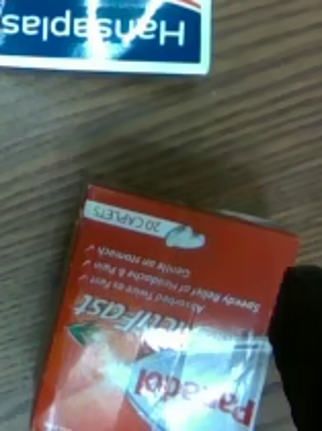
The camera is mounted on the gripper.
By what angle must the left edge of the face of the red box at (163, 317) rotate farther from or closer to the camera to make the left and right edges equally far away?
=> turn it farther from the camera by 10°
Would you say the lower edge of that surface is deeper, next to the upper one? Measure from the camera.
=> yes
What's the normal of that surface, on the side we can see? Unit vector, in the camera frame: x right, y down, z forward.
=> (0.18, 0.19, -0.97)
